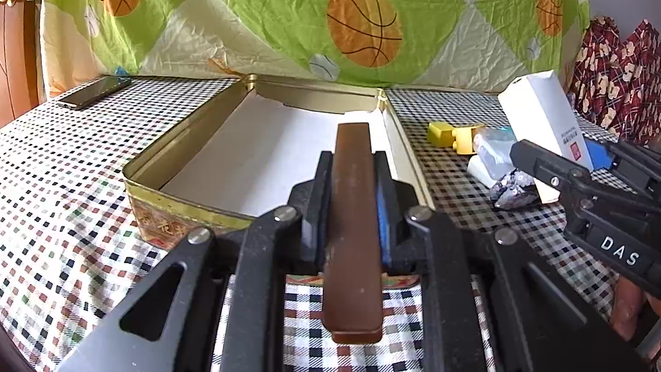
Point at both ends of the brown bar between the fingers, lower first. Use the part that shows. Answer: [353, 343] and [352, 123]
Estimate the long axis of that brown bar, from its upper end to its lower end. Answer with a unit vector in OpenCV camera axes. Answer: [-0.06, 0.73, -0.68]
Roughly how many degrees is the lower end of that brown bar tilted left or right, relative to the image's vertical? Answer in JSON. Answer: {"direction": "none", "degrees": 0}
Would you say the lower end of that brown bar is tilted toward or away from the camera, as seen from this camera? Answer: toward
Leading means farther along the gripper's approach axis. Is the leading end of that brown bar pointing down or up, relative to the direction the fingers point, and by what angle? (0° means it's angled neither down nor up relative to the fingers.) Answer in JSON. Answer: {"direction": "up", "degrees": 12}
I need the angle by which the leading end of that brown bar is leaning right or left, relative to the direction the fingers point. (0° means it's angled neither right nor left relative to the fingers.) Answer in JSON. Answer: {"direction": "none", "degrees": 0}
